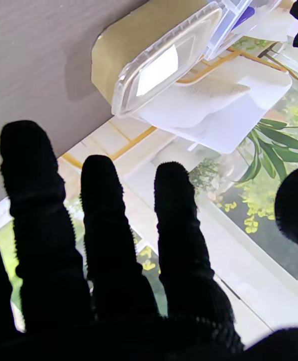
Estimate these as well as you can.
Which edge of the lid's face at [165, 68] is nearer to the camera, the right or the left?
left
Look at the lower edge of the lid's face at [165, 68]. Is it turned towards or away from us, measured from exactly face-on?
away
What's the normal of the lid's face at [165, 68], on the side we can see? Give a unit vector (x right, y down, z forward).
x=0.67, y=0.73, z=-0.11
